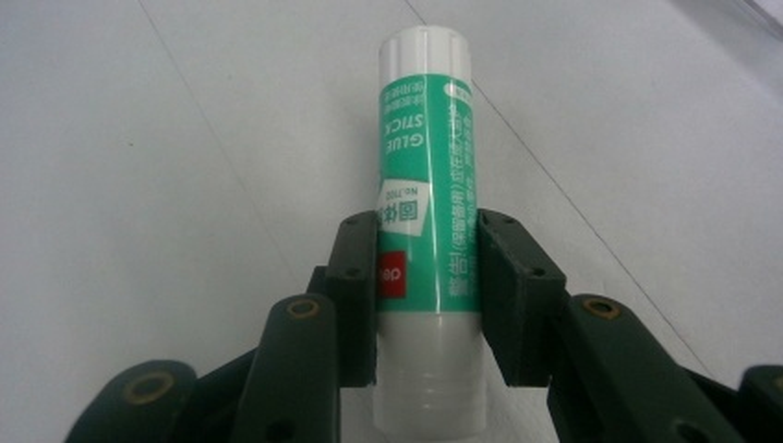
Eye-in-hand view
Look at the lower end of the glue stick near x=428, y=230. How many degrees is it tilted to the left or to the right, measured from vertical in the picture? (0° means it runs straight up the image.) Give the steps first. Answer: Ends: lower x=431, y=440; upper x=425, y=26
Result: 1° right.
